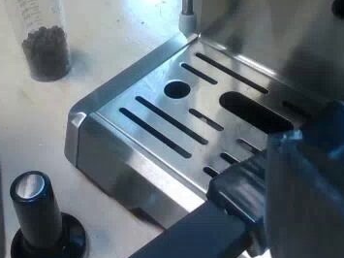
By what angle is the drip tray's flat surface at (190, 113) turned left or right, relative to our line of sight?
2 degrees left.
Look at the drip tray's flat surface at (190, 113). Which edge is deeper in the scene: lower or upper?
Upper.
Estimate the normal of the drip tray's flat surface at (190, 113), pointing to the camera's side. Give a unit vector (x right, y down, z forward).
[-0.05, -0.68, -0.73]
